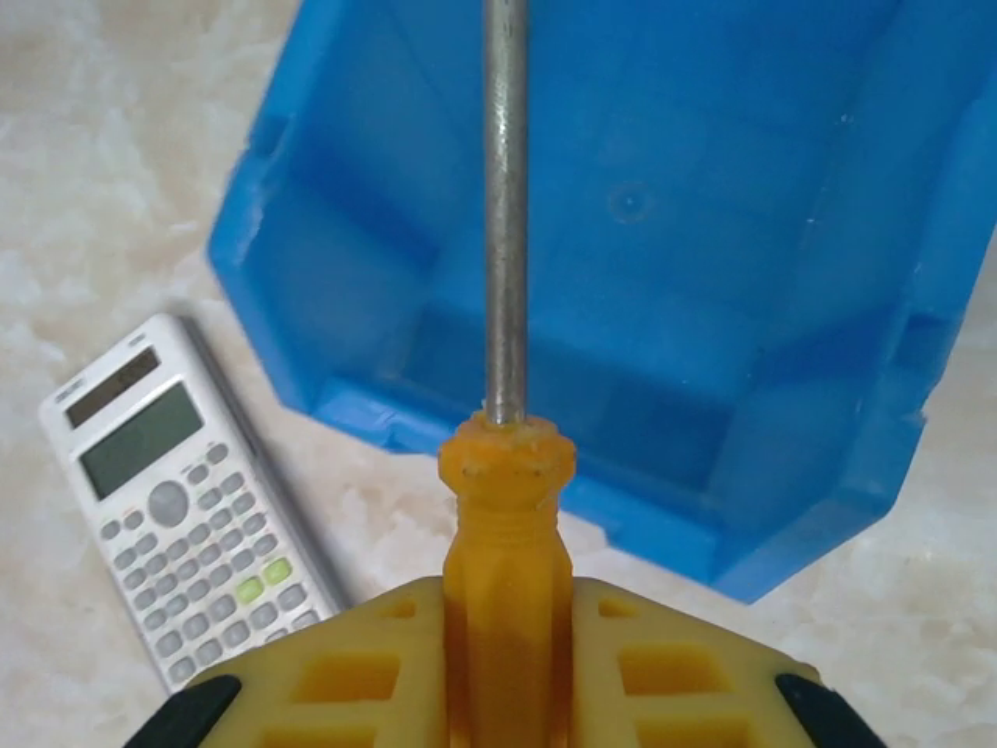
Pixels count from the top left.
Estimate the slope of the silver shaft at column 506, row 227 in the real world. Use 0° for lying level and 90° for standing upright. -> 14°
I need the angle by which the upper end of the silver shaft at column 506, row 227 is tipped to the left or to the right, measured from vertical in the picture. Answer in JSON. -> {"direction": "none", "degrees": 0}
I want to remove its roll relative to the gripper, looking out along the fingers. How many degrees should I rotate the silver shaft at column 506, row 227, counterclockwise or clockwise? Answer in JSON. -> {"turn": "none", "degrees": 0}
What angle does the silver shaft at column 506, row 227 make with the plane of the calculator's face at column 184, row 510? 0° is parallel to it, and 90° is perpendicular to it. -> 15°
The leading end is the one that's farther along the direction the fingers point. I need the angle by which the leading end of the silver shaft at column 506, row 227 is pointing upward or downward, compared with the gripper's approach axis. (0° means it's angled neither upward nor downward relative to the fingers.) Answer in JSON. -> {"direction": "up", "degrees": 74}
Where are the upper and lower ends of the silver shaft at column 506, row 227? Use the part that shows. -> column 507, row 0 and column 505, row 423
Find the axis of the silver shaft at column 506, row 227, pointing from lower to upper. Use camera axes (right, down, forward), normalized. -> [0.00, -0.99, -0.17]
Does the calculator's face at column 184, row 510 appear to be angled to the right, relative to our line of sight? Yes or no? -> no
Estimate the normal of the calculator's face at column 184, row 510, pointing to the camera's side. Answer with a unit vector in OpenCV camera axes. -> [-0.20, -0.10, -0.97]
